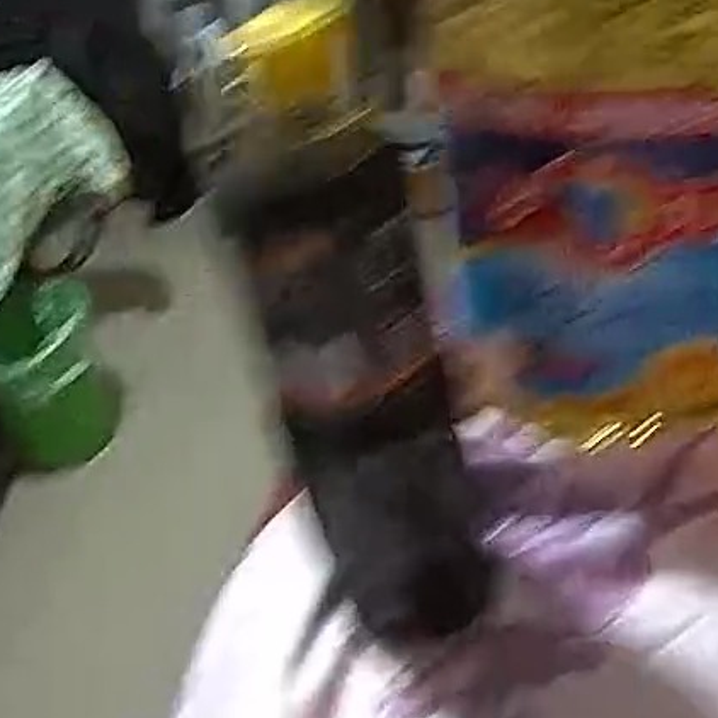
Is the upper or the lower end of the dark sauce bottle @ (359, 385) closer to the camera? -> Upper
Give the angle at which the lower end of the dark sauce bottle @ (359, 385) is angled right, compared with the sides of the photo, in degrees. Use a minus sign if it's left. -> 15
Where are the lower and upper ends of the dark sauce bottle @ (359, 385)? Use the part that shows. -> (436, 638) and (299, 129)
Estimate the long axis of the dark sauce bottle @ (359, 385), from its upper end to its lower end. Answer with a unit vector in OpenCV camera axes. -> [0.22, 0.79, 0.57]
